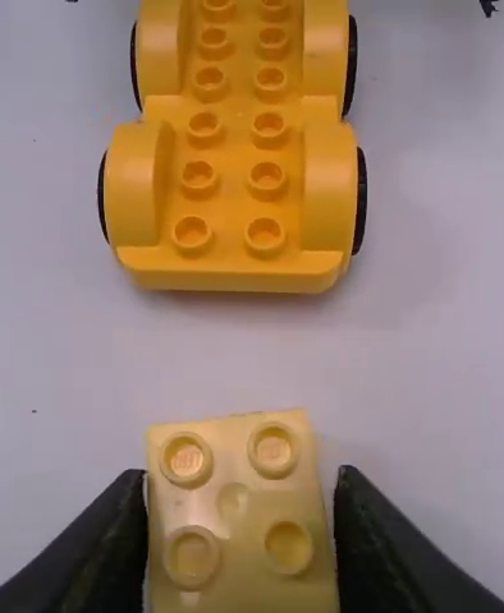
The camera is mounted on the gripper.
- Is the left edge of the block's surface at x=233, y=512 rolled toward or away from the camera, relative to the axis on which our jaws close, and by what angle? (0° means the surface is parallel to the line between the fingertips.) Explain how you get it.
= Normal (right, down, forward): [0.01, -0.37, -0.93]
Line between the fingertips: [1.00, -0.01, 0.02]
Result: 0°.
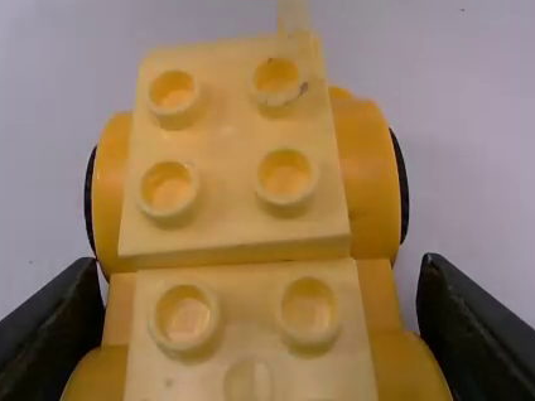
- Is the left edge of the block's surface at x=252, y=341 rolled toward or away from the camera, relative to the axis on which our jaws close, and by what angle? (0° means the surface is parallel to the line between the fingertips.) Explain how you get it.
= Normal (right, down, forward): [-0.02, -0.37, -0.93]
Line between the fingertips: [1.00, -0.01, 0.00]
Result: 1° away.
